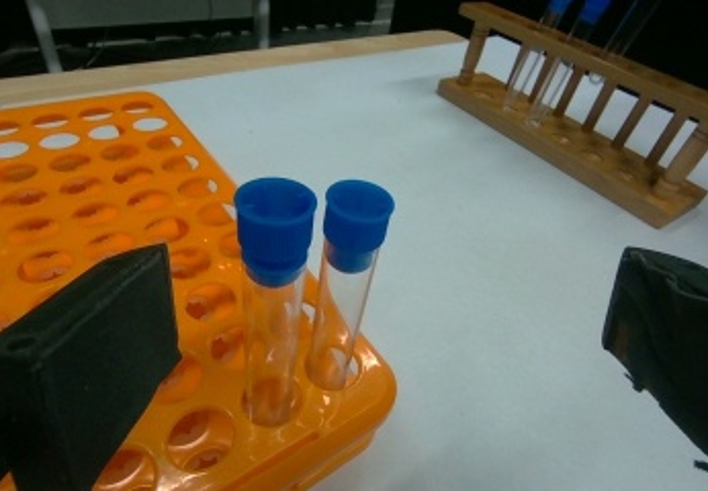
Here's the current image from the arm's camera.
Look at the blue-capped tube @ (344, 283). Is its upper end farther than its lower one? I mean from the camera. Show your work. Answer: Ends: upper (363, 181); lower (324, 389)
Axis, lower to upper (right, down, forward): [0.14, -0.75, -0.64]
Result: no
